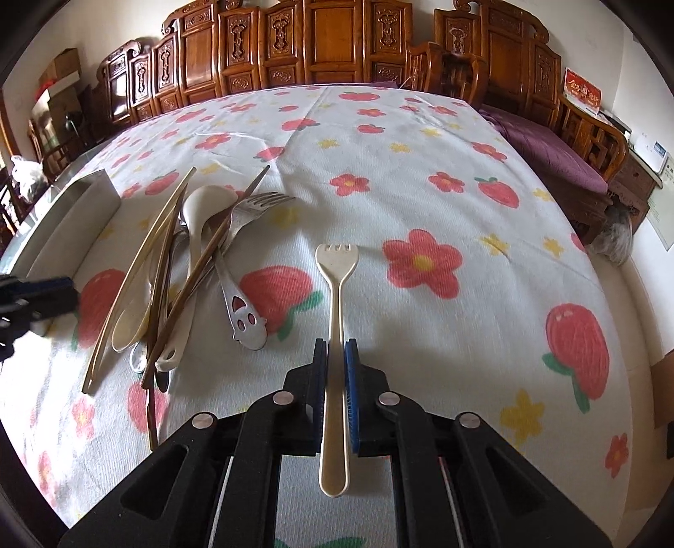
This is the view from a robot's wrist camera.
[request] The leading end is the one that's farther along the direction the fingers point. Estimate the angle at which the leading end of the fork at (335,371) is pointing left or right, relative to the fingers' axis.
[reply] 0 deg.
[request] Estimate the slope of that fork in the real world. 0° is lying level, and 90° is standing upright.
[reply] 7 deg.
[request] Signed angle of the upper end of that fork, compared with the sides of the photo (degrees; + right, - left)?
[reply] 0
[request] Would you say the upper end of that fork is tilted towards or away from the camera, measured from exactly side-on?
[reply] Away from the camera.
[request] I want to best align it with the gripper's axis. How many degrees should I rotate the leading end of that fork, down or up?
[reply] Turn it down by 34 deg.
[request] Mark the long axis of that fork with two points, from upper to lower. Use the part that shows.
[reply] (336,244) and (334,497)
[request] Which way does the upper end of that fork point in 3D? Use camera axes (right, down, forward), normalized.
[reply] (0.00, -0.72, 0.69)
